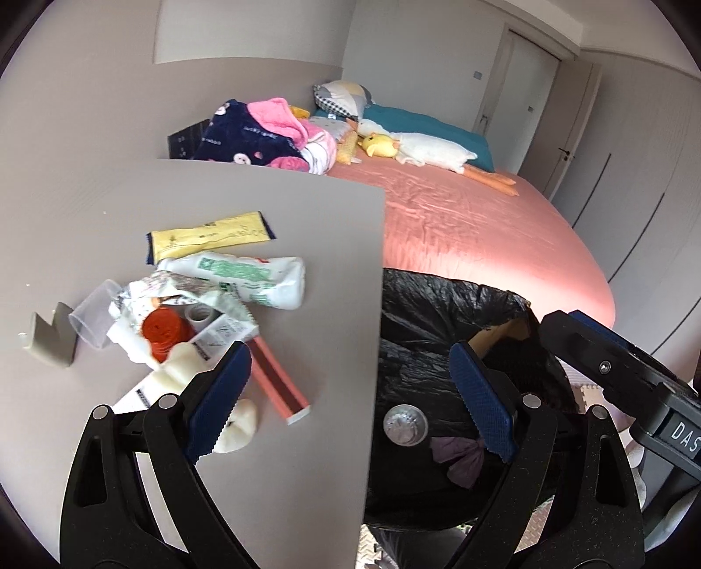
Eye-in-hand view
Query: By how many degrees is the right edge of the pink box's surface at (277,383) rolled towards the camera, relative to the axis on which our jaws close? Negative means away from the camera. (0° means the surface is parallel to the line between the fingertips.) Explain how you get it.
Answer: Normal (right, down, forward): (0.19, -0.68, -0.70)
Line between the fingertips: (1.00, 0.01, 0.01)
Result: -11
